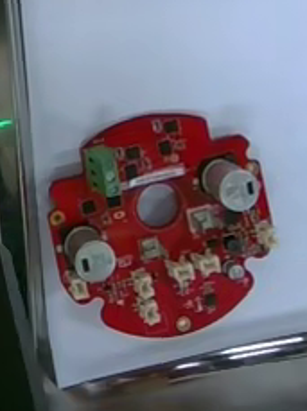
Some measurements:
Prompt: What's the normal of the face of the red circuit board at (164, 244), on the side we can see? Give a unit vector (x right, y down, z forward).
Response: (0.39, 0.33, -0.86)

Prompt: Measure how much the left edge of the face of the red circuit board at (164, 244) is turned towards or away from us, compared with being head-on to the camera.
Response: 25° towards us

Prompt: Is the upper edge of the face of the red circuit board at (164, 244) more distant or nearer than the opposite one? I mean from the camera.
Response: nearer

